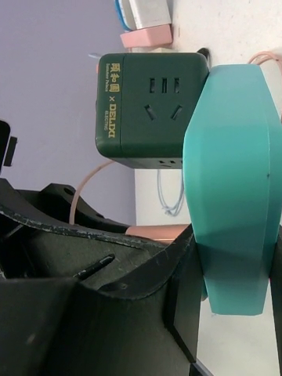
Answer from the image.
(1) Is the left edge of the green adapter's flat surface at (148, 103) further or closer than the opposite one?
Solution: Further
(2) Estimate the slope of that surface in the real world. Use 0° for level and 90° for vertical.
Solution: 57 degrees
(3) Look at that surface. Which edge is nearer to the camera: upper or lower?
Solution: The lower edge
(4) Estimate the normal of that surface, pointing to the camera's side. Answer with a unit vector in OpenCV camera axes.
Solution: (-0.32, -0.07, -0.95)
